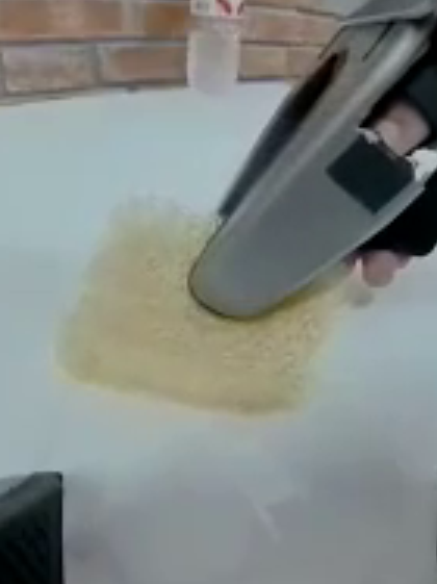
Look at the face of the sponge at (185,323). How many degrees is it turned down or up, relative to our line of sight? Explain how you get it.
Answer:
Normal (right, down, forward): (0.02, 0.00, -1.00)
Result: down by 4 degrees
